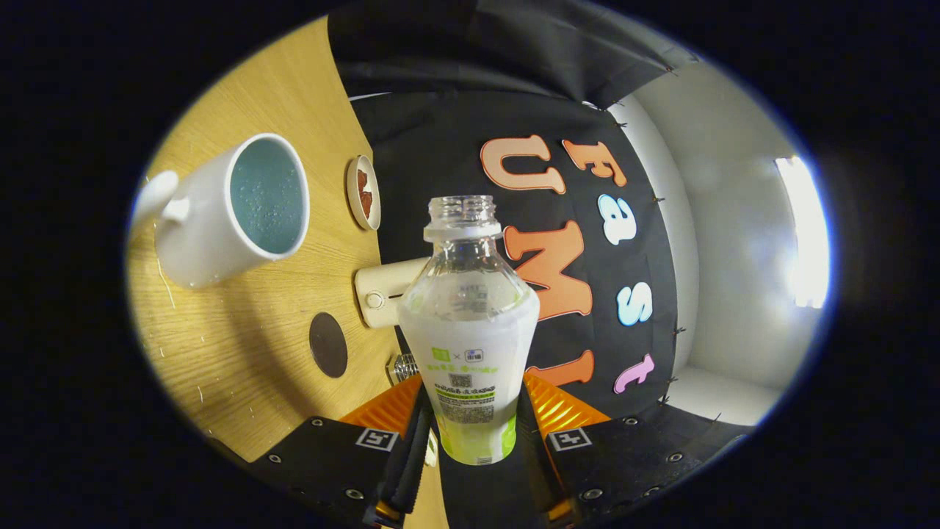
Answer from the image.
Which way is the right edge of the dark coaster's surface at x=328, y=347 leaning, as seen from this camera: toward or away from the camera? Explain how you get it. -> Normal (right, down, forward): [0.98, -0.20, 0.08]
Result: Away.
